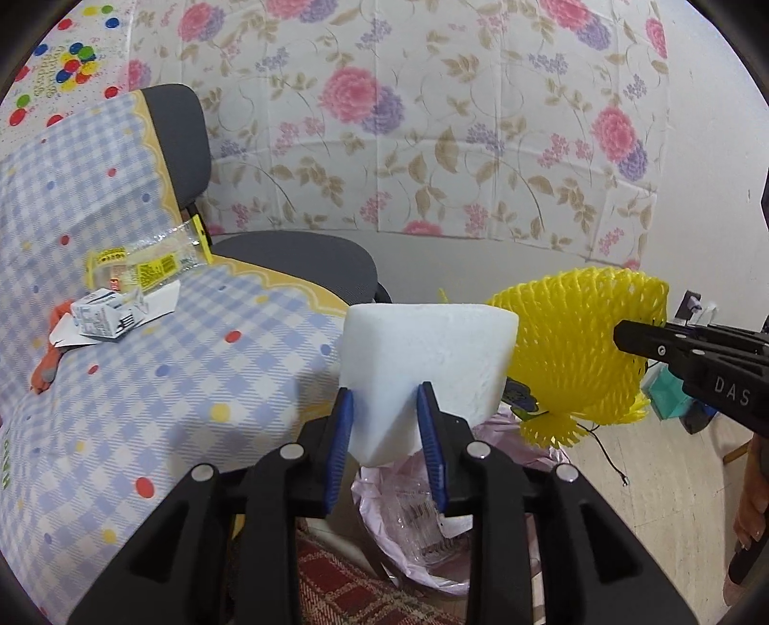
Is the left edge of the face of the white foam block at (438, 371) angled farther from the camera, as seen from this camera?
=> no
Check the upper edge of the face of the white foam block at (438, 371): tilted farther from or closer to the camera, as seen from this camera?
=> closer to the camera
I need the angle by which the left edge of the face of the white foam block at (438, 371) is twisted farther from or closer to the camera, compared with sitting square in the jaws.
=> closer to the camera by 32°
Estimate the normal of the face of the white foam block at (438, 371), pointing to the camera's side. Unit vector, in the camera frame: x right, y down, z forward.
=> x=0.55, y=0.14, z=-0.83
